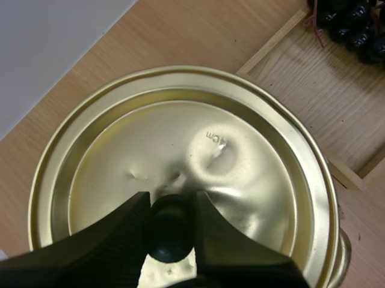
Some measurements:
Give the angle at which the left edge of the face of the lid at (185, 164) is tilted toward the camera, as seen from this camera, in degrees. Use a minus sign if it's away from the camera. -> -6
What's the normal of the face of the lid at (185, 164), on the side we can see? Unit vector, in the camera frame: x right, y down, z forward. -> x=-0.07, y=0.01, z=-1.00
